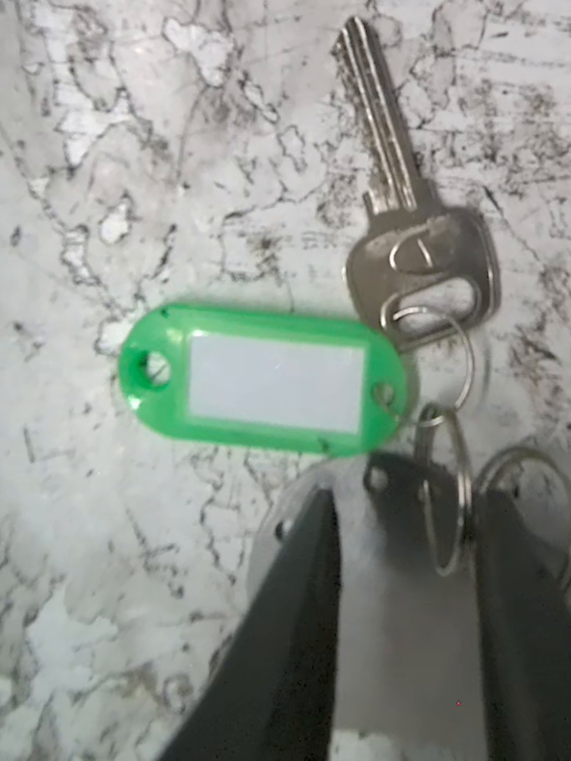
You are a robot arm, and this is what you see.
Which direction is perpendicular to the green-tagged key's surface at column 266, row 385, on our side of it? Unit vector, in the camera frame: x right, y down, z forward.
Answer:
(-0.19, 0.36, -0.91)
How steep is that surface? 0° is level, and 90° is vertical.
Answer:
3°
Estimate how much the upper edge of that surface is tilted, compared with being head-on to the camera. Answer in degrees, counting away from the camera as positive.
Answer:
-22
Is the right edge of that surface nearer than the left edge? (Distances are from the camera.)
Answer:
yes
